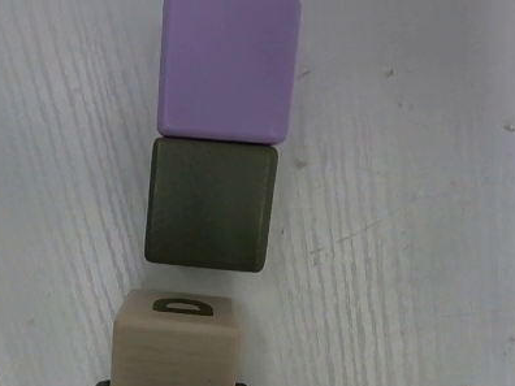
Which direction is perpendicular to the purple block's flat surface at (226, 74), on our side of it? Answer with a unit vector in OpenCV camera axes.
(0.09, -0.01, -1.00)
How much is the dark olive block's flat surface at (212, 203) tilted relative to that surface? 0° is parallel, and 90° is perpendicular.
2 deg
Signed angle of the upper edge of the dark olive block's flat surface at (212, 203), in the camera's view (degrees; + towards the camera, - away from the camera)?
2
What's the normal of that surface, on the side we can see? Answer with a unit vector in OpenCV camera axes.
(0.07, 0.01, -1.00)
